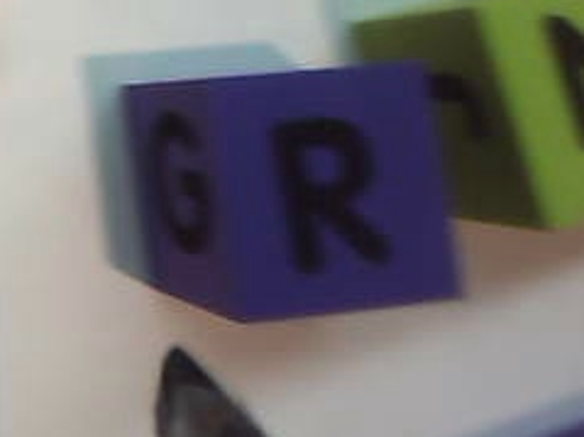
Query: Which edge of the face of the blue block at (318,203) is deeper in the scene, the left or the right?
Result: the right edge
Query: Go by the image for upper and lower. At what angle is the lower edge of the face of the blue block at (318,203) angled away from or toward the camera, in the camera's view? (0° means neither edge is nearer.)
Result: 3° away from the camera
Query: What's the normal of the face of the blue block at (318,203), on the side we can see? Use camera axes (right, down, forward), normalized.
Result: x=0.47, y=0.07, z=-0.88
